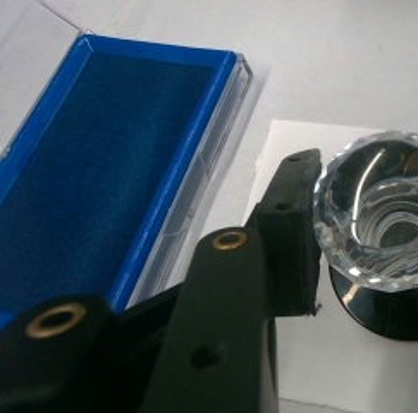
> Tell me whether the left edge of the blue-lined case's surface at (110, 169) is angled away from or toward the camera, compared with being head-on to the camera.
away from the camera
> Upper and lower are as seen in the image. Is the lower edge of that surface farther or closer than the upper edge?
closer
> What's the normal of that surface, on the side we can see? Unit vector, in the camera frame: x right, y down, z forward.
[-0.47, -0.35, -0.81]
